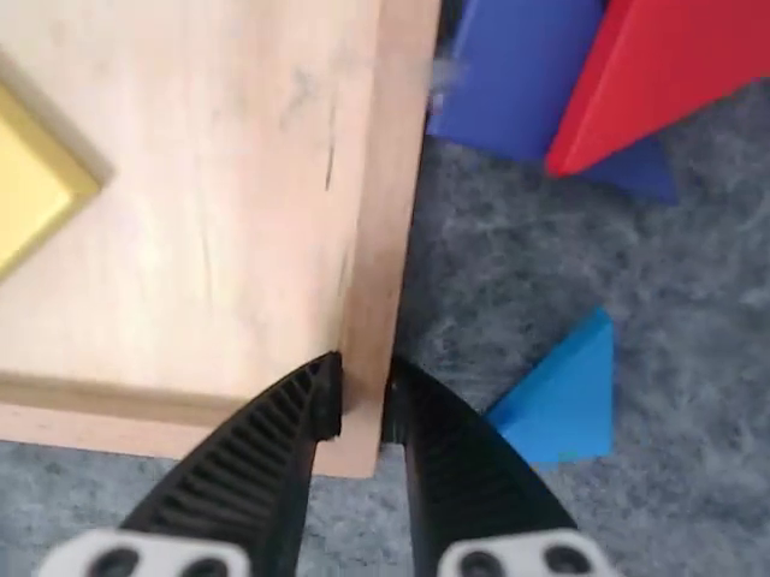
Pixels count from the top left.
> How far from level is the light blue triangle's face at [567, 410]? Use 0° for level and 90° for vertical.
0°
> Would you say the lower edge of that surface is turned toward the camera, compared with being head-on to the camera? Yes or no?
no
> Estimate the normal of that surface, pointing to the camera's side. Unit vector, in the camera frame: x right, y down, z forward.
x=-0.05, y=0.36, z=-0.93
